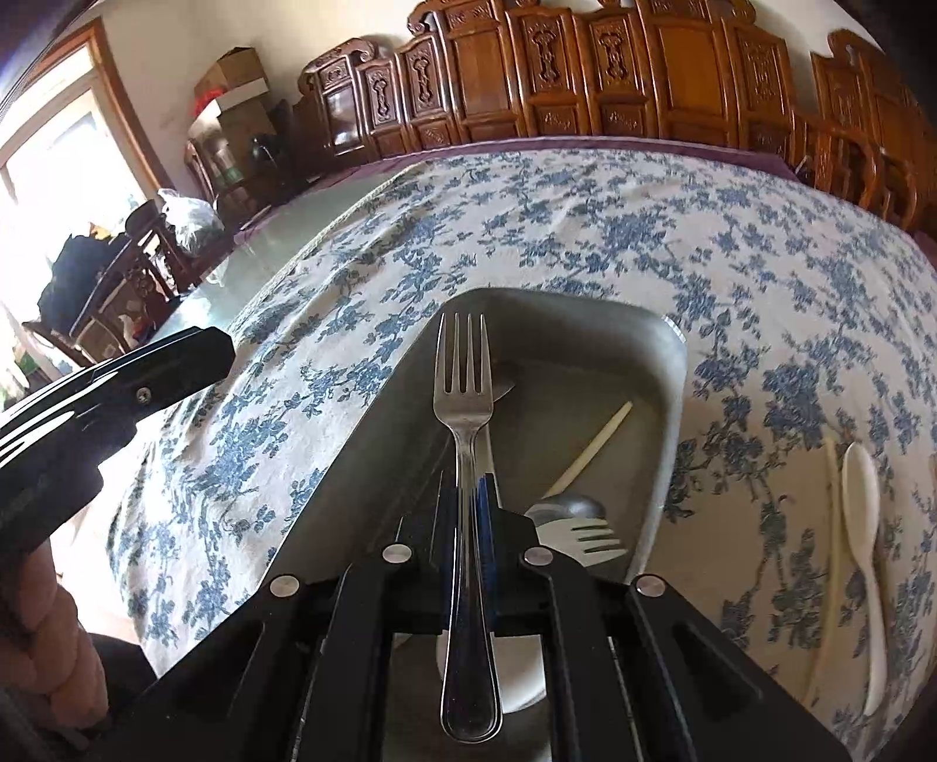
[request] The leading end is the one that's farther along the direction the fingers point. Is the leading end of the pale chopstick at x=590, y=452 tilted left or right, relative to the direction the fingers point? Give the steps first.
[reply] Ends: upper x=630, y=402; lower x=547, y=500
Axis, lower to upper (right, down, forward): (0.71, -0.65, 0.27)
Fingers: (-0.01, -0.22, 0.98)
Result: right
